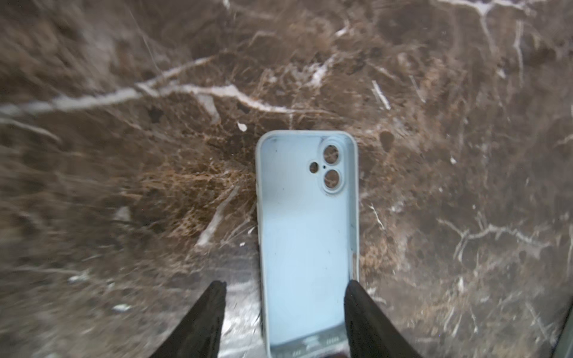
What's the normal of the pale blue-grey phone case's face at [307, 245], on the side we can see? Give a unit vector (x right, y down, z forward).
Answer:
(0.32, 0.04, -0.95)
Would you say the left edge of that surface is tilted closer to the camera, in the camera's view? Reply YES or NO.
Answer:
YES
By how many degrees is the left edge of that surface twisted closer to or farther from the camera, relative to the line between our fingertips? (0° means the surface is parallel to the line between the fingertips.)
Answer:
closer by 17°
